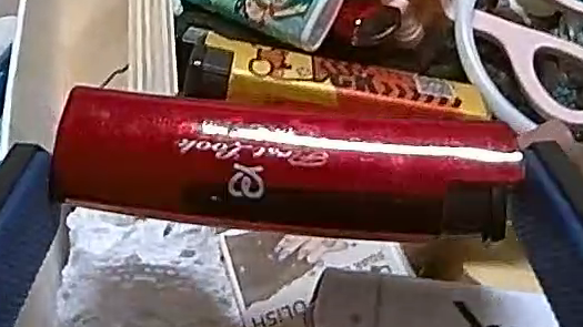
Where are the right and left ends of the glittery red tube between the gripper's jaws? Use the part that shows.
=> (521, 192) and (55, 136)
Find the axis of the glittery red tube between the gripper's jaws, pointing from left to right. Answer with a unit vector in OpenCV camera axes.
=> [0.99, 0.12, -0.05]
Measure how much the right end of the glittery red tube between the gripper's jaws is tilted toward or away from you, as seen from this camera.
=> Toward me by 4°
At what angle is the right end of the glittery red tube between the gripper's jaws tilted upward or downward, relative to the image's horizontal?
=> Downward by 7°
